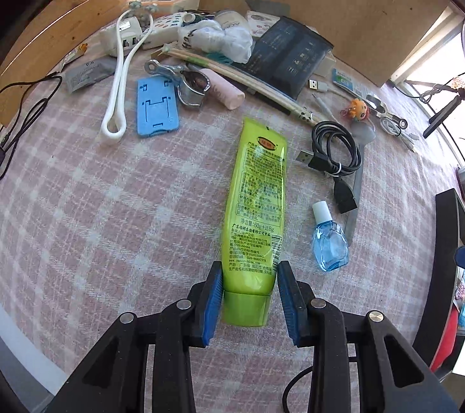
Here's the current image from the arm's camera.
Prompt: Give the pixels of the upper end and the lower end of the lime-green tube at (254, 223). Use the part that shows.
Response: (265, 119) and (242, 326)

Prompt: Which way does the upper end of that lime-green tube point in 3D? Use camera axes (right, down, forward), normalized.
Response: x=0.15, y=-0.91, z=0.39

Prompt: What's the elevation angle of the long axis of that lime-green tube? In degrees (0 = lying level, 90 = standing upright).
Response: 6 degrees.

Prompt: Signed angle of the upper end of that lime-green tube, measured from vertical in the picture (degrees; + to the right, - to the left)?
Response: 6

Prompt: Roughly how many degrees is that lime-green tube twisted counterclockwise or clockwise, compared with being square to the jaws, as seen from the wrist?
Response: Clockwise by 8 degrees.

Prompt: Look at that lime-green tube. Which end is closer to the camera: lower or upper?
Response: The lower end.

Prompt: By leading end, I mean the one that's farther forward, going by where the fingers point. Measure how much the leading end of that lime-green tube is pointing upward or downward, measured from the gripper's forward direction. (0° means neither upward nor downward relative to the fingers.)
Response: Upward by 54 degrees.

